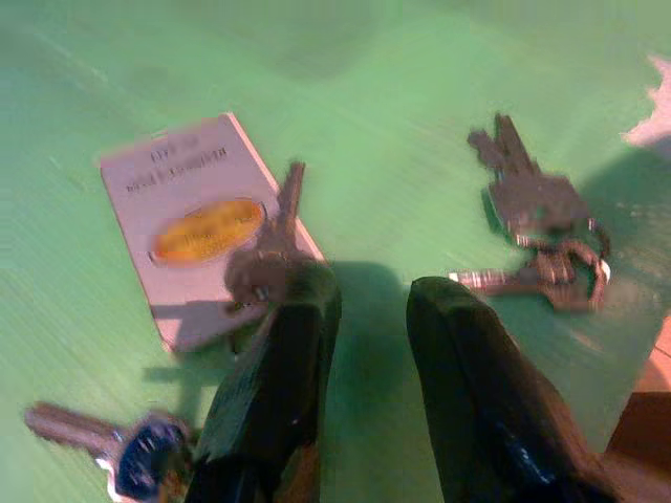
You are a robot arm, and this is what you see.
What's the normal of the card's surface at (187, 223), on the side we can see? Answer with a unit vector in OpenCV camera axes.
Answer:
x=-0.06, y=-0.50, z=-0.86
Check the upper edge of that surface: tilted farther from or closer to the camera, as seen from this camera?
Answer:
Farther
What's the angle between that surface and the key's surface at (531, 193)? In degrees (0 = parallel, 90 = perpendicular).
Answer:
5 degrees
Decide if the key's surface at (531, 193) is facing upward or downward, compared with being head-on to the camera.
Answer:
Up
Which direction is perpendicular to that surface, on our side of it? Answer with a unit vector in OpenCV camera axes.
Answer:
x=0.01, y=-0.56, z=-0.83
